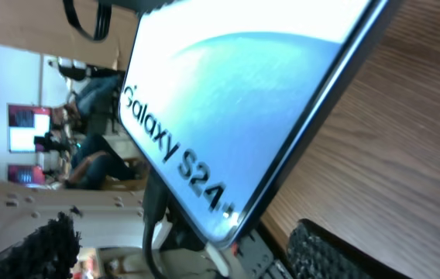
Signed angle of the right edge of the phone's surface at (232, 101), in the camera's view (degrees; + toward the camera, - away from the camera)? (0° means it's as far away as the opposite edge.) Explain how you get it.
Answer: Normal (right, down, forward): [-0.67, 0.06, -0.74]
Result: 39
